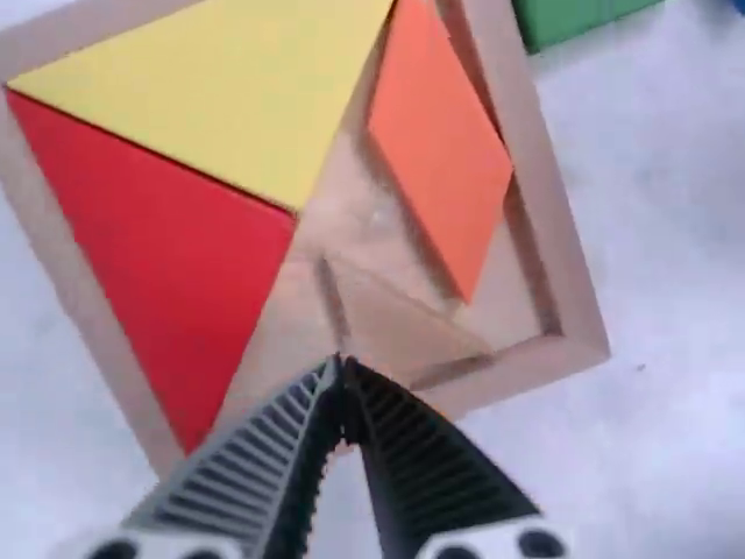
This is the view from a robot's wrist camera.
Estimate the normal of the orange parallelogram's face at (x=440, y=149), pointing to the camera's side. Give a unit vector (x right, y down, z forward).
[0.09, 0.25, -0.96]
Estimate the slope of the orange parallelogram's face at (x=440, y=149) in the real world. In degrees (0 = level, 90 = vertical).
2°
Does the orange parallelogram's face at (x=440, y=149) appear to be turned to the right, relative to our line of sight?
yes
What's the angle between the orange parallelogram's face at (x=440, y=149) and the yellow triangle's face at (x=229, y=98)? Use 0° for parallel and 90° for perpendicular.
2°
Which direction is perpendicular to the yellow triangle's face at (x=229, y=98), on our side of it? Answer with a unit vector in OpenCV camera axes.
[0.06, 0.25, -0.97]
